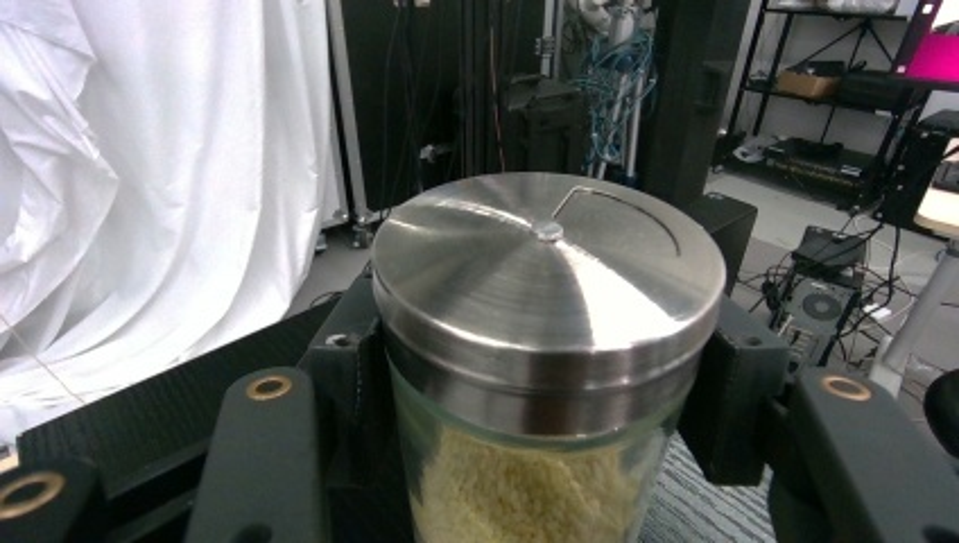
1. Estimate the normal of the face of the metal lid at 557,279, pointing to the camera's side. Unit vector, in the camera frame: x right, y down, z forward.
x=0.02, y=-0.82, z=-0.58
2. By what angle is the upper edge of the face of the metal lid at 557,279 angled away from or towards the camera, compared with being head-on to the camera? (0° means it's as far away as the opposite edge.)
54 degrees away
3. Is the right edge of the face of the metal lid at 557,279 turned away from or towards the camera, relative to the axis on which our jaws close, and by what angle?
0 degrees
